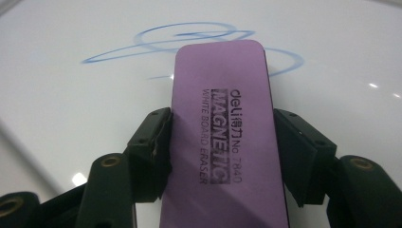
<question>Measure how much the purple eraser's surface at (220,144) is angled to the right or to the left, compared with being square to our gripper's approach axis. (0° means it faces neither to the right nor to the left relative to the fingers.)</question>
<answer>9 deg left</answer>
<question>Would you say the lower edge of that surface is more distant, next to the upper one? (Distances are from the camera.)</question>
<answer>no</answer>
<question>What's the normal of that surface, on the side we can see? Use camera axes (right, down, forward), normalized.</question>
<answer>[-0.11, -0.35, -0.93]</answer>
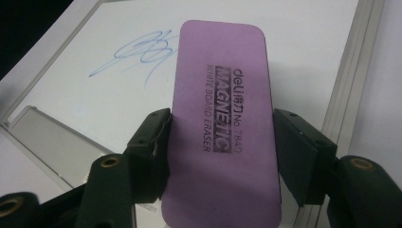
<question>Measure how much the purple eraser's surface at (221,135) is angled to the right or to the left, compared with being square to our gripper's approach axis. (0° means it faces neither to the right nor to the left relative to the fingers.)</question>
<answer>0 deg</answer>
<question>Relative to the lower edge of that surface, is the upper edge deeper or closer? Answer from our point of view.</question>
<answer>deeper</answer>
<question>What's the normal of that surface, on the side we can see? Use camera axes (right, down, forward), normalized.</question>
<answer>[0.00, -0.34, -0.94]</answer>
